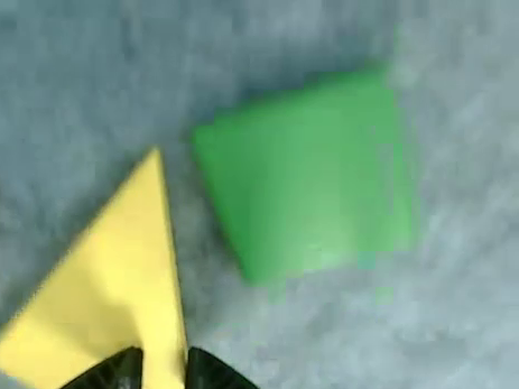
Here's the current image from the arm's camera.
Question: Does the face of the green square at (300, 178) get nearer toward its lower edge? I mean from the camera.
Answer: nope

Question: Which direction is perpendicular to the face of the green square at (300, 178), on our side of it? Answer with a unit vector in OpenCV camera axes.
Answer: (0.07, 0.42, -0.91)

